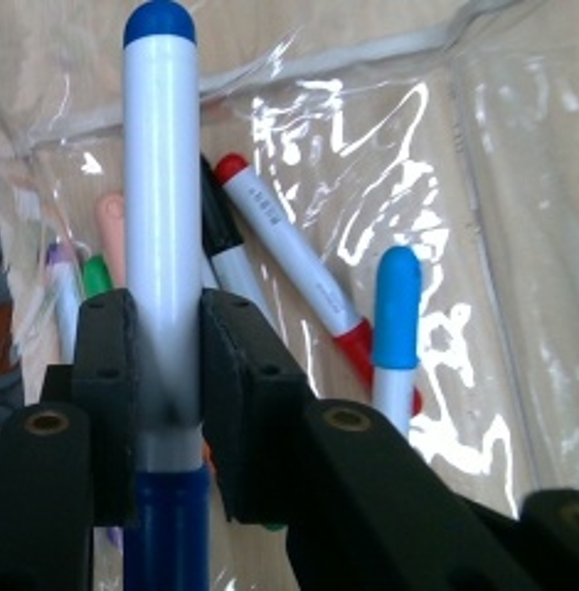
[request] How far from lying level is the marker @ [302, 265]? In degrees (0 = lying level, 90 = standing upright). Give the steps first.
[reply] Ends: upper [223, 157]; lower [385, 381]
Axis, lower to upper (right, down, forward): [-0.56, -0.82, -0.14]
Up: [0.26, -0.01, -0.97]
Result: 0°
